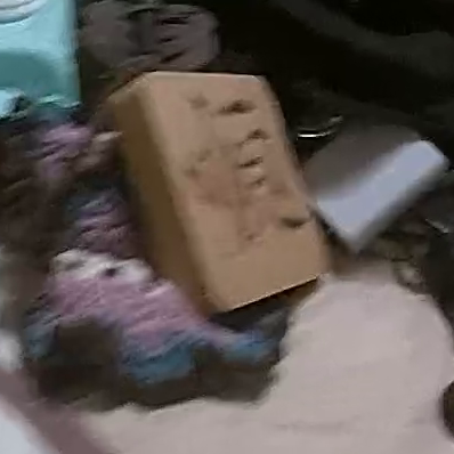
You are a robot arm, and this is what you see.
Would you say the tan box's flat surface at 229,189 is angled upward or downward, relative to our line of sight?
Up.
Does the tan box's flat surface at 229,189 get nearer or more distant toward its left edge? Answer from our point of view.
Nearer.
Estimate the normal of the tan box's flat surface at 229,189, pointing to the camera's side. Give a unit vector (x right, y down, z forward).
(0.72, -0.31, -0.62)
